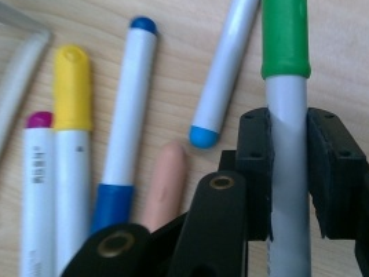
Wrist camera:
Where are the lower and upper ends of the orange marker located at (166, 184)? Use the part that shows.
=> (157, 231) and (174, 141)
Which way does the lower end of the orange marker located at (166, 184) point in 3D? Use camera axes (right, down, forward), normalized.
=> x=-0.17, y=0.99, z=0.01
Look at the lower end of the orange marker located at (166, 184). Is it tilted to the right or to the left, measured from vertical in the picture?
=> to the left
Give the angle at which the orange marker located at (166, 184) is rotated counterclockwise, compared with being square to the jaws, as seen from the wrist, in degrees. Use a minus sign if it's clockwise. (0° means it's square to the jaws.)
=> -9
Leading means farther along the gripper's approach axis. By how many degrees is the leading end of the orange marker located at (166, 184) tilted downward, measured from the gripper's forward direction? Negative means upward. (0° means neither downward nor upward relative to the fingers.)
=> -65
